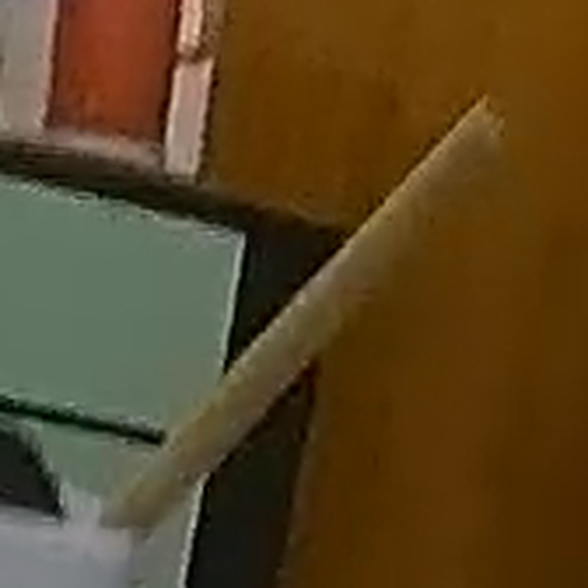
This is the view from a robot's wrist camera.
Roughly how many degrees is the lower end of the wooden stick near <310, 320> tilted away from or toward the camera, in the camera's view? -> away from the camera by 2 degrees
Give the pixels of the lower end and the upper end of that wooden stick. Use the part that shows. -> <122, 537> and <497, 107>
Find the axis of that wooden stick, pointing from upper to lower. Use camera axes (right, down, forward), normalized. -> (-0.64, 0.76, 0.03)
